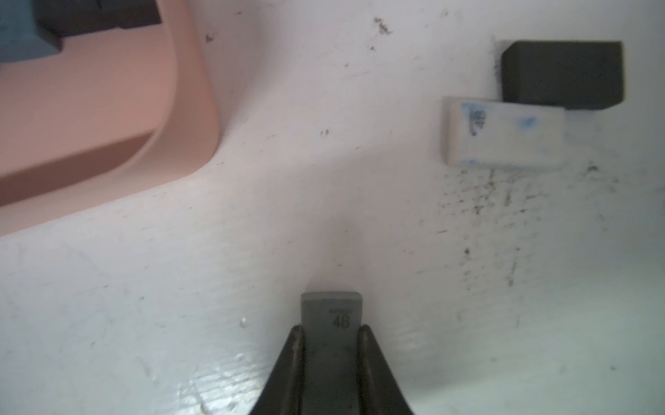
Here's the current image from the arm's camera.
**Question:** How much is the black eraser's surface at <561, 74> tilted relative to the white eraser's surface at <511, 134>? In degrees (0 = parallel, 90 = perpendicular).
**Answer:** 4°.

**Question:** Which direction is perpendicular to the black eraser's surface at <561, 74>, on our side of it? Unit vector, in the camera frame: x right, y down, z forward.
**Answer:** (0.01, -0.03, -1.00)

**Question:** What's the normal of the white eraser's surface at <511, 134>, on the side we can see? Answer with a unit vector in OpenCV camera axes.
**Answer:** (0.04, 0.03, -1.00)

